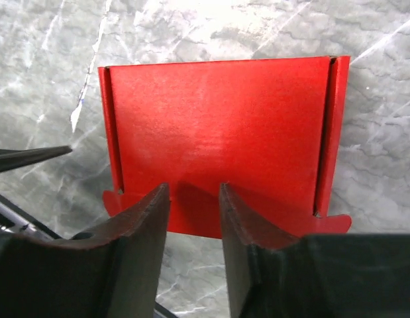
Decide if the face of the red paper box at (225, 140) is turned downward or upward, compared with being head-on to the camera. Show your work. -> Normal (right, down, forward): x=-0.26, y=0.31, z=-0.92
Result: Downward
